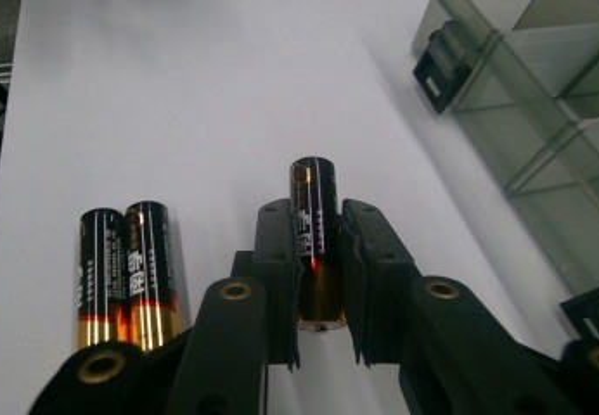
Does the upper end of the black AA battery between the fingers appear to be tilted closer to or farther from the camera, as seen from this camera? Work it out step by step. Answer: Ends: upper (311, 157); lower (324, 331)
Axis, lower to upper (right, down, forward): (-0.05, -0.91, 0.41)
Result: farther from the camera
